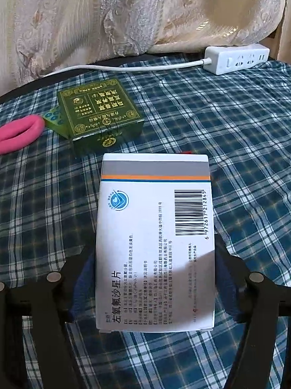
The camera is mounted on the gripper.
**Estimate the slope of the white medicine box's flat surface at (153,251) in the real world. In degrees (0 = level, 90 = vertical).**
15°

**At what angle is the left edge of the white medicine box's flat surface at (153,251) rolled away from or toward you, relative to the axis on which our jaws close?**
3° toward

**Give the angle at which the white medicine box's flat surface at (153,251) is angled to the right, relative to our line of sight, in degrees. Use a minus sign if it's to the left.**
3

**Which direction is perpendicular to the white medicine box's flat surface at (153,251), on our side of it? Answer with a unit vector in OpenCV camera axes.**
x=0.02, y=-0.32, z=-0.95

